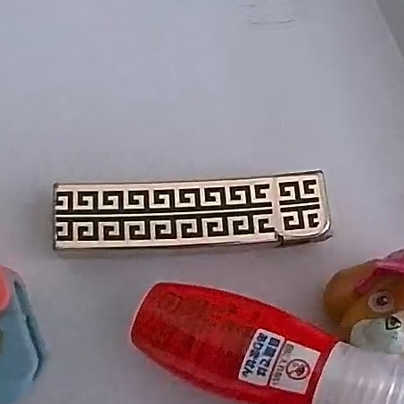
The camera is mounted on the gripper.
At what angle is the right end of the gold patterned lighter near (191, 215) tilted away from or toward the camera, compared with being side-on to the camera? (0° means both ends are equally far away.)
away by 3°

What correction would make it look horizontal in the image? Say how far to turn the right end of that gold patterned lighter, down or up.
turn it down by 3°

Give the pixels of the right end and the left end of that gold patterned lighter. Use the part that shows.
(330, 204) and (51, 218)

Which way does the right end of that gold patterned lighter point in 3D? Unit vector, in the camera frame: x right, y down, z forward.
(1.00, -0.06, 0.08)

